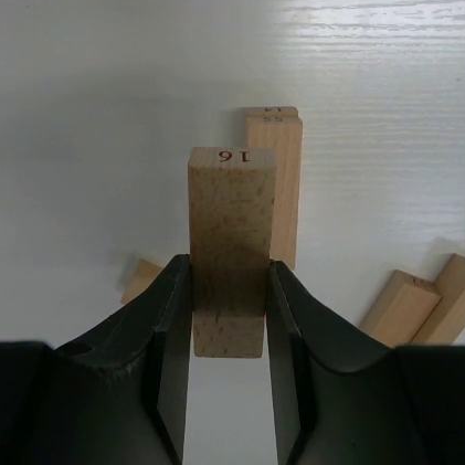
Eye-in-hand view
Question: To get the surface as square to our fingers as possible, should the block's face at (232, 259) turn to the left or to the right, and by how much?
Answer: turn it to the right by 1°

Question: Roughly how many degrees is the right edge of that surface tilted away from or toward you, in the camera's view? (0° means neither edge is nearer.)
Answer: toward me by 1°

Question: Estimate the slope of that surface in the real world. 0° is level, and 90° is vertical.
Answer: 6°

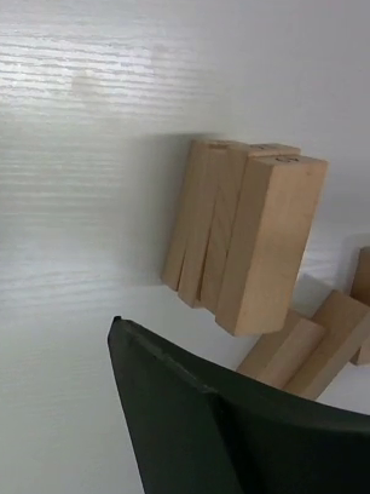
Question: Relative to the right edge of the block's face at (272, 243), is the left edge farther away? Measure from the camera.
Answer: no

